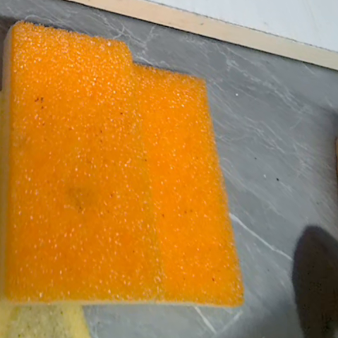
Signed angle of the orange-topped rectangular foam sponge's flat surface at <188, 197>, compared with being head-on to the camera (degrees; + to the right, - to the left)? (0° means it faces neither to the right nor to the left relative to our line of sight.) 37
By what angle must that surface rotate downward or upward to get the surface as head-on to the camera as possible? Turn it 19° down
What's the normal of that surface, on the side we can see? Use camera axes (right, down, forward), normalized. (0.55, -0.30, -0.78)
